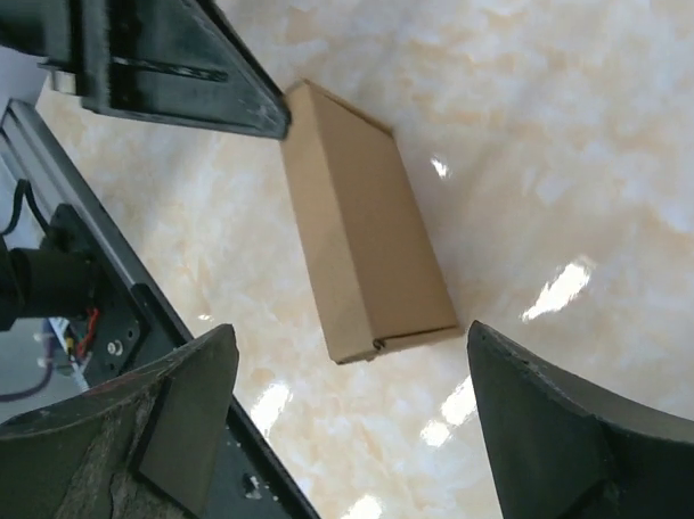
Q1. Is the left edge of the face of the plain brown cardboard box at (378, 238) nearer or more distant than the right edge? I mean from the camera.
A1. Nearer.

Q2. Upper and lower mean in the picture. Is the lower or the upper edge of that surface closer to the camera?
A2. The lower edge.

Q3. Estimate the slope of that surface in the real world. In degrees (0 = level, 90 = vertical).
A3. 85°.

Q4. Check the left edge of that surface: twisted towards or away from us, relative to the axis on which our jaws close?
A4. Towards us.

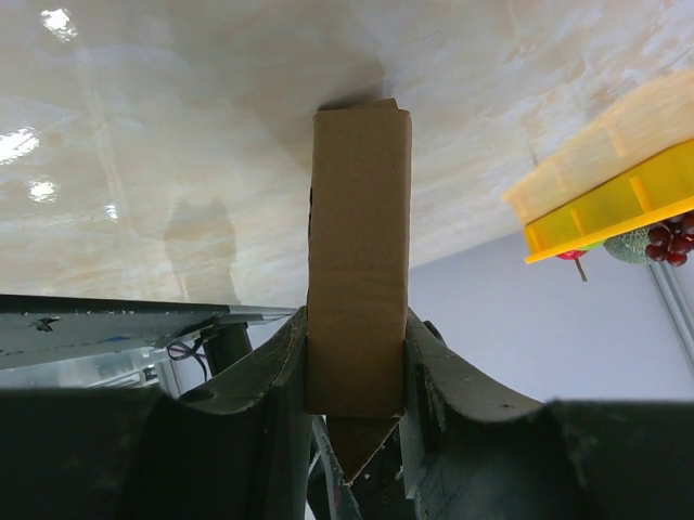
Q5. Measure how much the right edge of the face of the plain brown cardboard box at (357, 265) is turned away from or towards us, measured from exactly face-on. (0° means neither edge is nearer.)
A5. 2° towards us.

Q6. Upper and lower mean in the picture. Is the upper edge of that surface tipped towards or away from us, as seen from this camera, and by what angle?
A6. 4° towards us.

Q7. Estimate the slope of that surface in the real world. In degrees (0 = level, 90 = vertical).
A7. 80°.

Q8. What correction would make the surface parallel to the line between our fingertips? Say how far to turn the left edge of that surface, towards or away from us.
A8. Turn it 1° towards us.

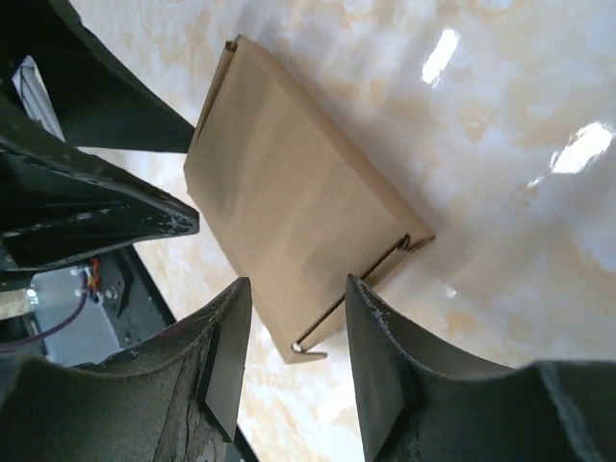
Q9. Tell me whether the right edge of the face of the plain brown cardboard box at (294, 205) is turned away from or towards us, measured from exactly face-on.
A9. Towards us.

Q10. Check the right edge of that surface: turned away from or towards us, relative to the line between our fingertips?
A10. Towards us.

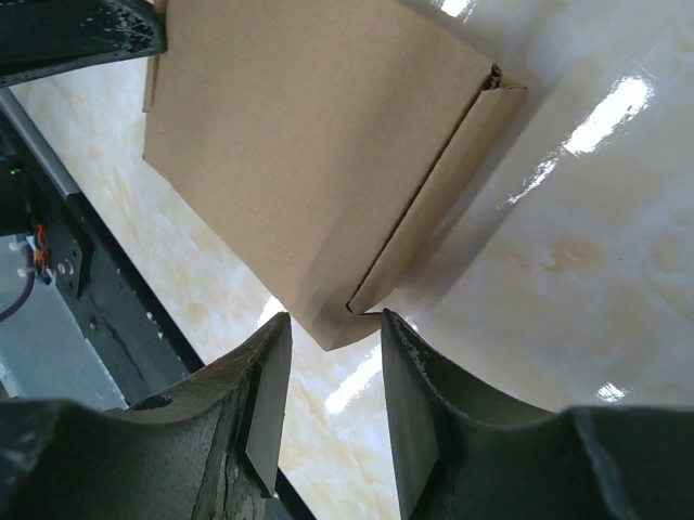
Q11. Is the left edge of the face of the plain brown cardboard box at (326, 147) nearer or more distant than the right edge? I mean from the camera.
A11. More distant.

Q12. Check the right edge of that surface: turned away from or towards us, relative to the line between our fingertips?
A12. Towards us.

